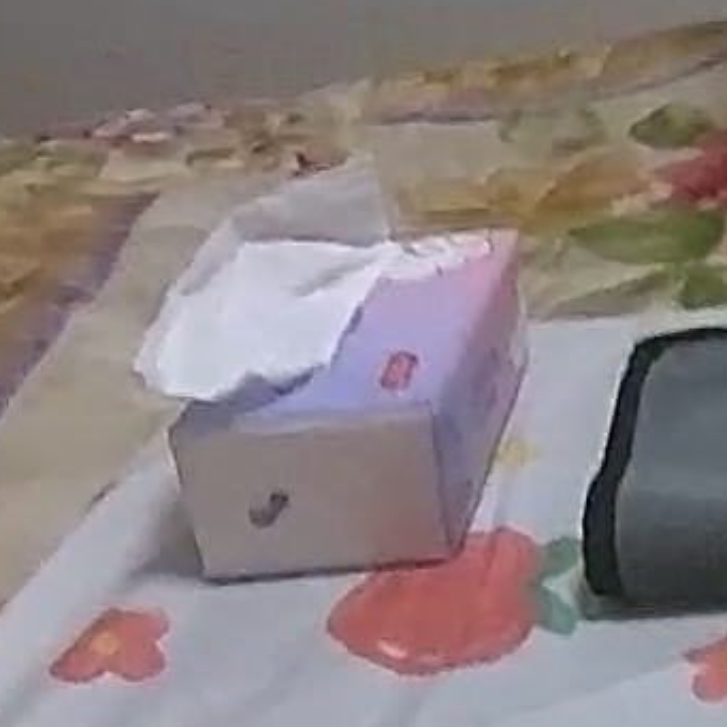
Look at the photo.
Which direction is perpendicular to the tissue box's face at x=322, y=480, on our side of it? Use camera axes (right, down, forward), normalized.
x=-0.25, y=0.36, z=-0.90
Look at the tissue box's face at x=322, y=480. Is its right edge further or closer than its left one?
closer
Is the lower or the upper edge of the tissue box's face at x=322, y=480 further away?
lower
